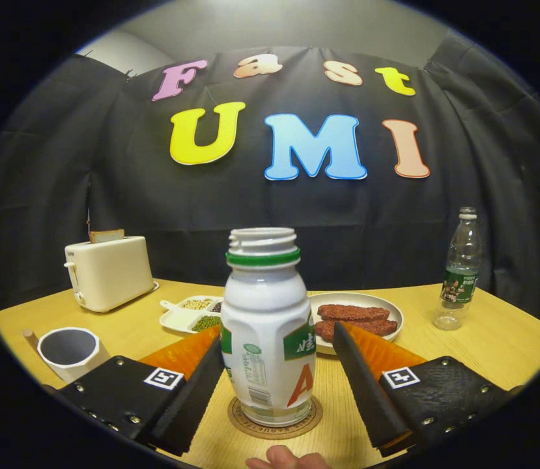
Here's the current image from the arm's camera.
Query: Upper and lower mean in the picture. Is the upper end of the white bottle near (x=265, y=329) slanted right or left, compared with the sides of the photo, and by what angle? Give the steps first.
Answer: Ends: upper (x=262, y=228); lower (x=274, y=426)
Result: Left by 4°
